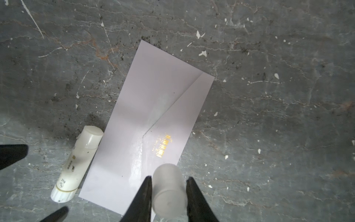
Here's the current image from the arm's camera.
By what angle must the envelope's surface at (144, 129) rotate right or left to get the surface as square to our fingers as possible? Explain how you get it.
Normal (right, down, forward): [0.09, 0.06, -0.99]
Fingers: [-0.07, -0.45, 0.89]
Result: Turn it left by 1°.
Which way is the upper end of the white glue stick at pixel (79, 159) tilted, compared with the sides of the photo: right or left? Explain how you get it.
Ends: upper (96, 126); lower (58, 202)
Result: Right.
